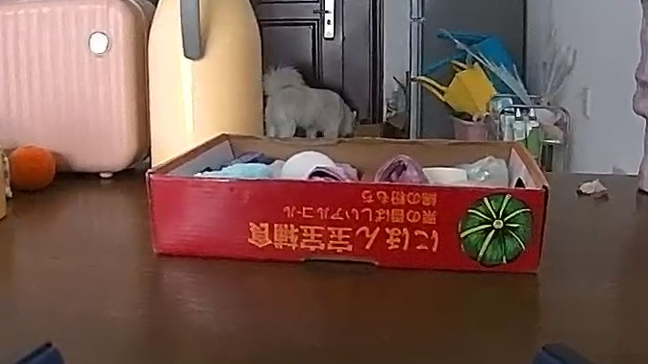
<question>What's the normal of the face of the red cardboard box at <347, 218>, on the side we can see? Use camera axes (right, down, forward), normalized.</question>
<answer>x=-0.15, y=0.27, z=-0.95</answer>
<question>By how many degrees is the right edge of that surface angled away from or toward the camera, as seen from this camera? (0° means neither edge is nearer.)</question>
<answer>7 degrees toward the camera</answer>
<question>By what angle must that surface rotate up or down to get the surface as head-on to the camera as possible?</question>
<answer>Turn it 18 degrees up</answer>
